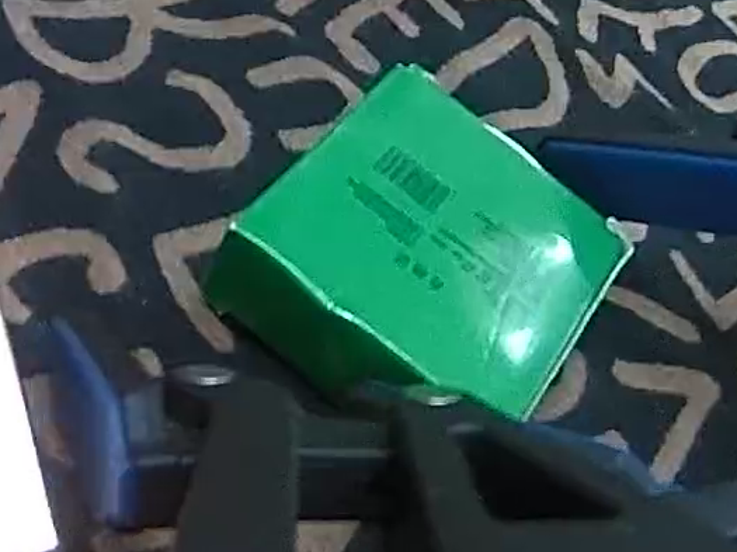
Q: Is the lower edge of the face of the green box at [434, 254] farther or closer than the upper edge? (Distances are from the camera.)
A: closer
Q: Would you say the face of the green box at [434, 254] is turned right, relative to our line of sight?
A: yes
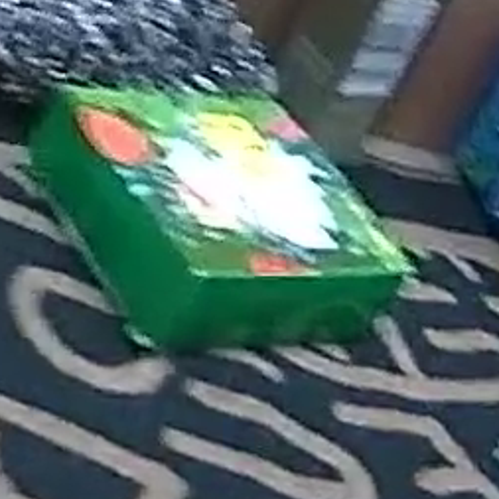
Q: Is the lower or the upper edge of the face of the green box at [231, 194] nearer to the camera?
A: lower
